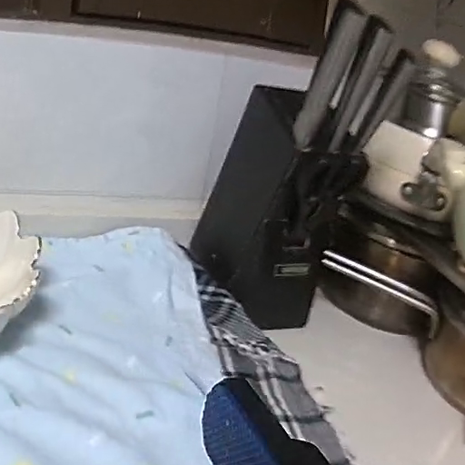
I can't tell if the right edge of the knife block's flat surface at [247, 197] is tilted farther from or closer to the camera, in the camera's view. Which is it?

closer to the camera

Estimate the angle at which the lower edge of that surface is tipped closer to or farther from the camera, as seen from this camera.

closer to the camera by 2 deg

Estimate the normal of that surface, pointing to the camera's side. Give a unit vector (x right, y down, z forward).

x=-0.88, y=0.00, z=-0.48

